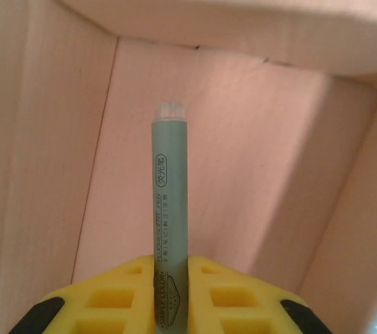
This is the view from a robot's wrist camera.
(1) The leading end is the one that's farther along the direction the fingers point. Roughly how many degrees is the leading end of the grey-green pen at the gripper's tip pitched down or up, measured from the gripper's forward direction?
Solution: 65° up
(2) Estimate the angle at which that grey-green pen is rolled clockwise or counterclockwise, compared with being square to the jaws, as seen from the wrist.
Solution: 1° clockwise
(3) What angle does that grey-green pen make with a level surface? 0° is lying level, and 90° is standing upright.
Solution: 7°
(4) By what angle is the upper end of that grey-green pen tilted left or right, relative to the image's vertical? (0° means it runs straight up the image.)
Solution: 0°
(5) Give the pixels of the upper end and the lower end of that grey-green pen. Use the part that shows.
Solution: (171,102) and (170,333)
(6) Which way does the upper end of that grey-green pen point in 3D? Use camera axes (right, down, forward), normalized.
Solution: x=0.00, y=-1.00, z=-0.01
